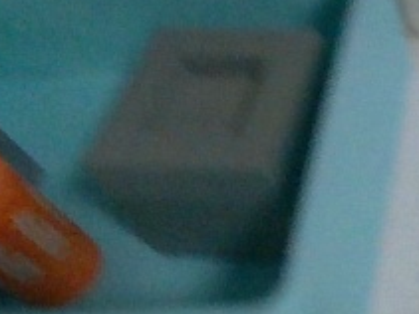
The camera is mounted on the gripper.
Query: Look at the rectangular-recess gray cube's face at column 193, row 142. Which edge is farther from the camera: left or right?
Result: Left
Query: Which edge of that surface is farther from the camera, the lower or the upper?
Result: Upper
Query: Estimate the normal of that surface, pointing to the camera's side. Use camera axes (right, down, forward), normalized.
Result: (-0.39, -0.63, -0.67)
